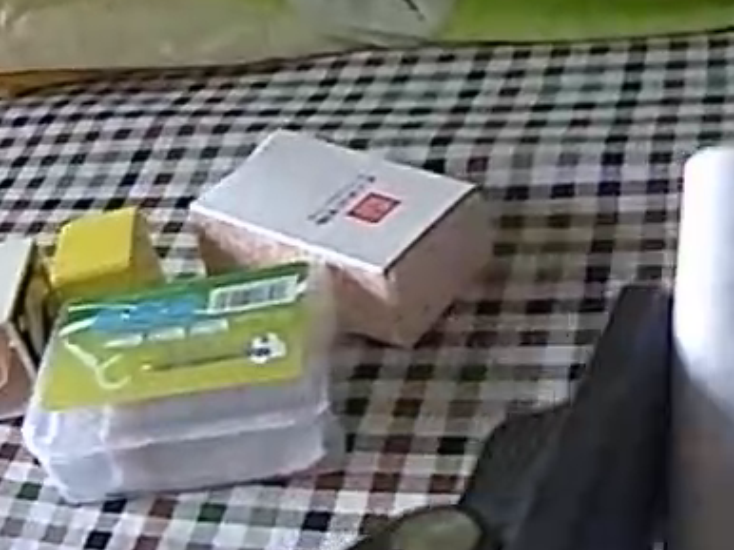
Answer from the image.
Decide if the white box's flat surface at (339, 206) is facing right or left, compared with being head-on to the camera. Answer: left
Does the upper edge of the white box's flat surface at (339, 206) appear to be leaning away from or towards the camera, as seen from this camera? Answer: away from the camera
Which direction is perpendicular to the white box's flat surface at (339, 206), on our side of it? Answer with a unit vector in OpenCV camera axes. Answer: x=-0.26, y=-0.75, z=-0.61
